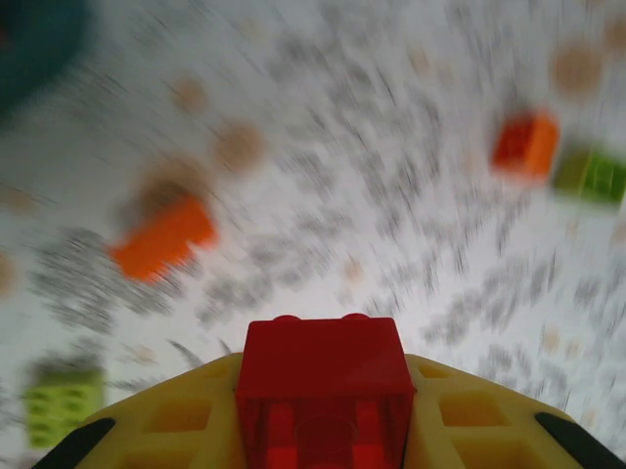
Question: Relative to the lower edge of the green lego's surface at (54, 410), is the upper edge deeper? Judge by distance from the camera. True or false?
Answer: False

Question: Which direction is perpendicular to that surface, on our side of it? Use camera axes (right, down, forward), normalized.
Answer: x=0.14, y=0.08, z=-0.99

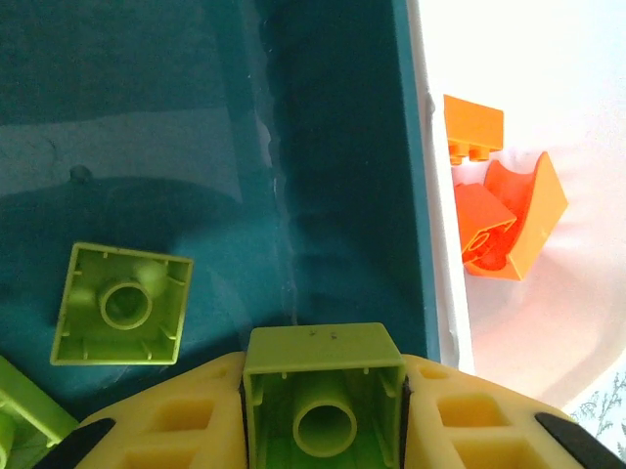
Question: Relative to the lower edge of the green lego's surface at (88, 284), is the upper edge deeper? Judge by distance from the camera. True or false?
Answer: False

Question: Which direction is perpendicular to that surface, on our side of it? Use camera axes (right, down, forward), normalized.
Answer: x=0.50, y=0.08, z=-0.86

